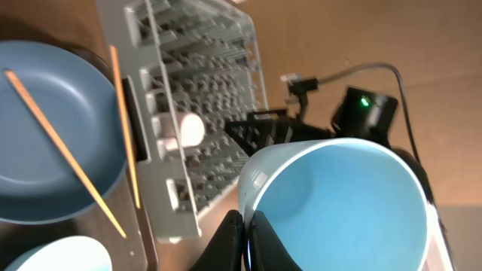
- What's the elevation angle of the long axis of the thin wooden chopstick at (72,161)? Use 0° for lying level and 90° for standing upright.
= 16°
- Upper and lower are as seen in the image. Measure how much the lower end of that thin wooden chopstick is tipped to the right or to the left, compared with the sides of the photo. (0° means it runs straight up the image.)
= 35° right
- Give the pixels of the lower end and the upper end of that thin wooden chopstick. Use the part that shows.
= (125,237) and (7,70)
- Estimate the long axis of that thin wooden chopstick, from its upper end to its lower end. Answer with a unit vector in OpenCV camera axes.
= [0.47, 0.86, 0.19]
